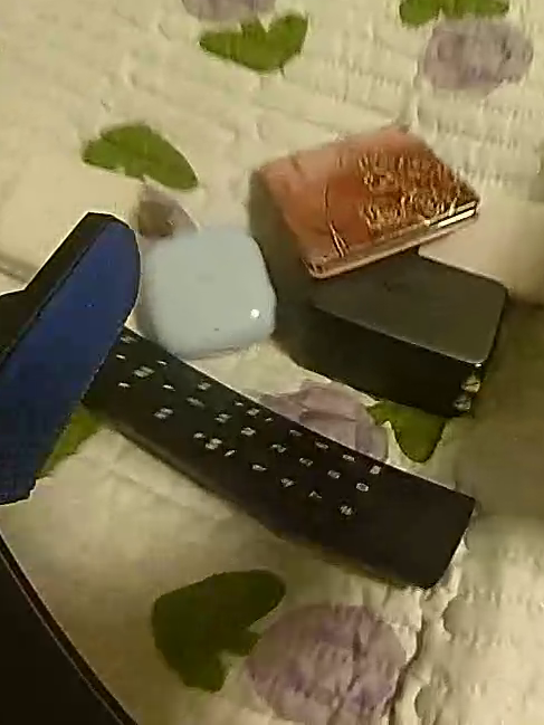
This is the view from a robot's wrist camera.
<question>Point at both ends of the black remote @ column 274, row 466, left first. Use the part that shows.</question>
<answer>column 105, row 360 and column 455, row 550</answer>
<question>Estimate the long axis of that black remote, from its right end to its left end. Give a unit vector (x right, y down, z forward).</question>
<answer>x=-0.83, y=-0.44, z=0.33</answer>
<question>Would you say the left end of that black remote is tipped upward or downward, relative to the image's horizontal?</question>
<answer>up</answer>
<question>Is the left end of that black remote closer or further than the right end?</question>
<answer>further</answer>
